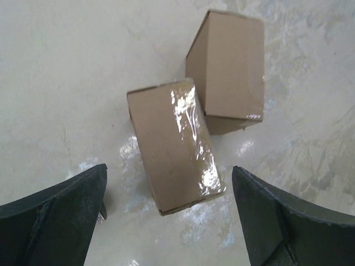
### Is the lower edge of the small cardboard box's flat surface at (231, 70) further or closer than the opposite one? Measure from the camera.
closer

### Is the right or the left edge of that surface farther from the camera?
right

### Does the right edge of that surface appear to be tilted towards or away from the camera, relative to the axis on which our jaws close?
away

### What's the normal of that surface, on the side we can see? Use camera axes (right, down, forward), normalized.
(0.16, -0.13, -0.98)

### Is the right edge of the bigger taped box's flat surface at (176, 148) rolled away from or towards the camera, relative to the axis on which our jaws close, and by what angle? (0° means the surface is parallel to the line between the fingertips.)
away by 7°

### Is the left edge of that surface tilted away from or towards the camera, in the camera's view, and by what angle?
towards by 6°

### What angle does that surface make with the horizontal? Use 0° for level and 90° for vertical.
2°

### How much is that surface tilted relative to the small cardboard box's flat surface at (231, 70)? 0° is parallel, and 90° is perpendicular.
2°

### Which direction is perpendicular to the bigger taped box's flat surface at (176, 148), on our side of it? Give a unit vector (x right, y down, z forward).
(0.11, -0.13, -0.99)

